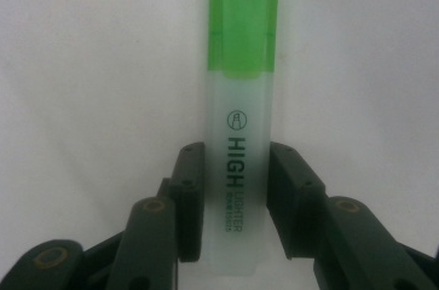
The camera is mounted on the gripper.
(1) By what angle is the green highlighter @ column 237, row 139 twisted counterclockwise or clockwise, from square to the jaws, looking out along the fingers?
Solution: 0 degrees
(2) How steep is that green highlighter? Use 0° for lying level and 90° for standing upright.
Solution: 1 degree
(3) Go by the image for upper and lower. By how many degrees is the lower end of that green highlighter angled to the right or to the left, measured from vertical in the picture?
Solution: 2 degrees left
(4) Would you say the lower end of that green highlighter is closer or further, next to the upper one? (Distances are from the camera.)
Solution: further
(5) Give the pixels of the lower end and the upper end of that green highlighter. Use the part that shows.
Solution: column 233, row 275 and column 241, row 0
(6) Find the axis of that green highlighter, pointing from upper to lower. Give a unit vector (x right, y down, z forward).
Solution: (-0.02, 0.98, 0.19)
